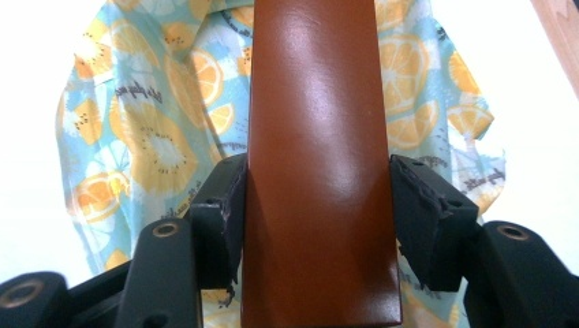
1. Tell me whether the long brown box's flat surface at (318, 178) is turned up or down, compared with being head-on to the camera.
Up
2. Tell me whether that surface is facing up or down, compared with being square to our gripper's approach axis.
Up
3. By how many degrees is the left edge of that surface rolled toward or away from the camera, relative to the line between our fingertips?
Toward by 1°
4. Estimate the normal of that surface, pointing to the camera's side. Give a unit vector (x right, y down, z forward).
(0.03, -0.24, -0.97)
